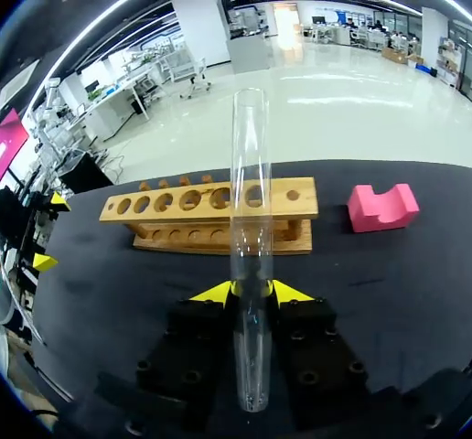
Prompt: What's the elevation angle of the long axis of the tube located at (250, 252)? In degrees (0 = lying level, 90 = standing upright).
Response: 25 deg

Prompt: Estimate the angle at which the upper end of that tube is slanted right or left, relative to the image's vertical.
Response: Left by 1 deg

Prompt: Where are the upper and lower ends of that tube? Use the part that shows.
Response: (249, 89) and (255, 411)

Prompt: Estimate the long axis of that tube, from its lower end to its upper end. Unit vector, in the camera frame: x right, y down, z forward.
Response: [0.00, -1.00, 0.10]

